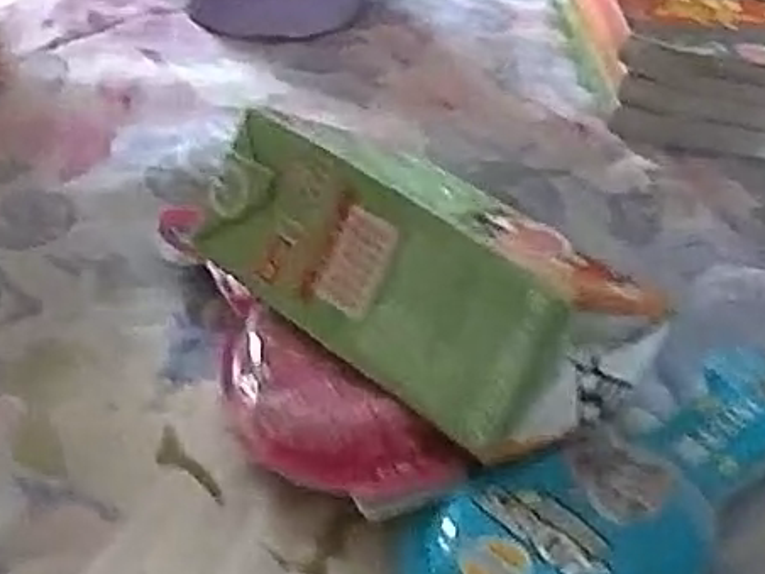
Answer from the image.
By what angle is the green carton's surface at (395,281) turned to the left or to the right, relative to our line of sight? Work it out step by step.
Normal (right, down, forward): (-0.55, -0.13, -0.82)
Result: 33 degrees left.
